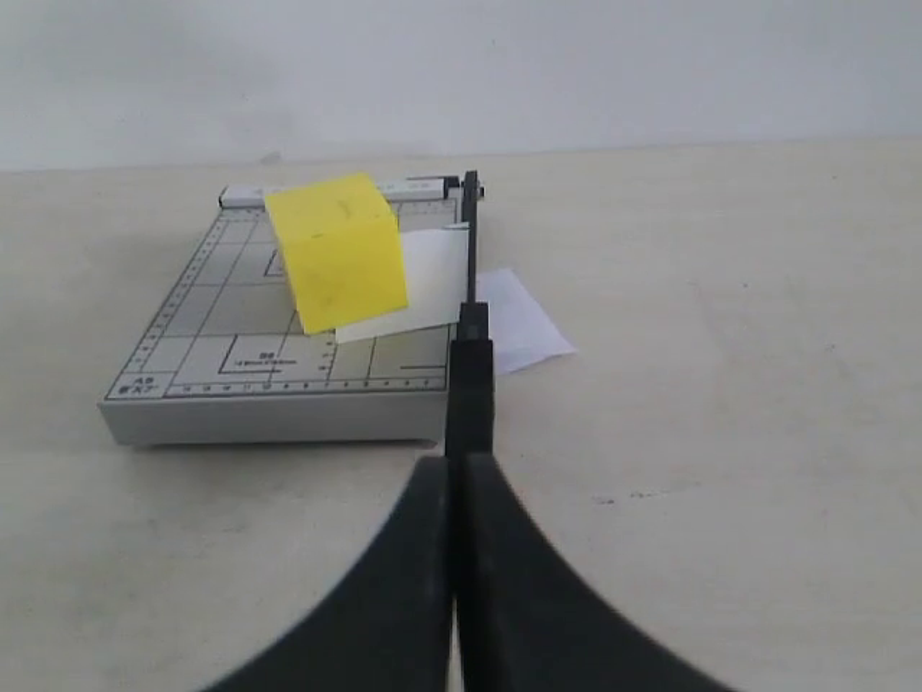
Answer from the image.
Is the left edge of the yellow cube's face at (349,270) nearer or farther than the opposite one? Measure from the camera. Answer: Nearer
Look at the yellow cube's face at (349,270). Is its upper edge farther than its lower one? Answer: No
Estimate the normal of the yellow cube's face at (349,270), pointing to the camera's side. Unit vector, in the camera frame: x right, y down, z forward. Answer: x=0.39, y=0.55, z=-0.74
